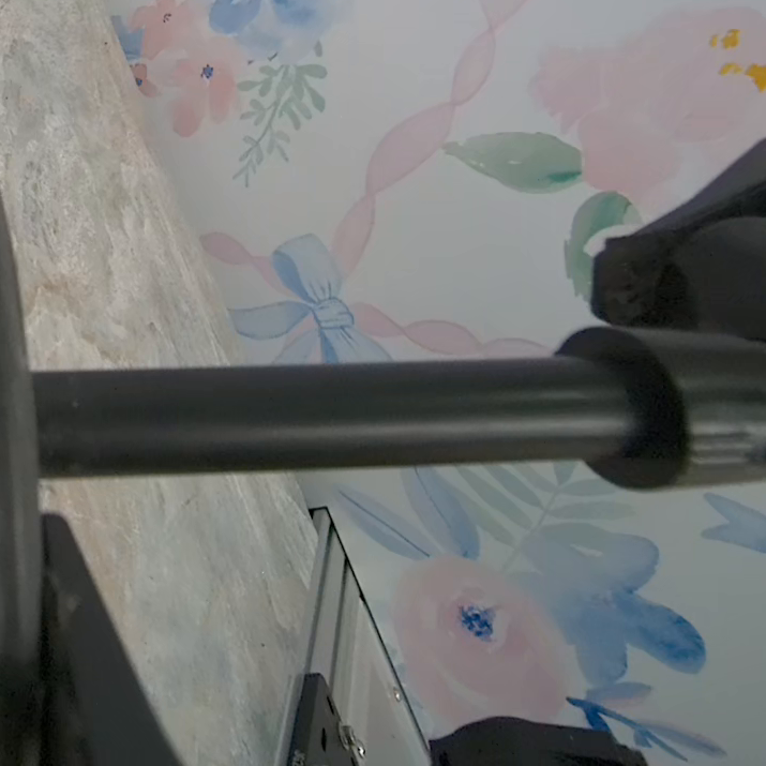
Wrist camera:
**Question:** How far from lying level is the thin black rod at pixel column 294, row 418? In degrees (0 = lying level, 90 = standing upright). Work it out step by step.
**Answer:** Ends: left column 35, row 422; right column 635, row 412
Axis, right to left (right, down, forward): (-0.84, 0.08, -0.54)
Up: (0.94, -0.31, -0.13)
Result: 48 degrees

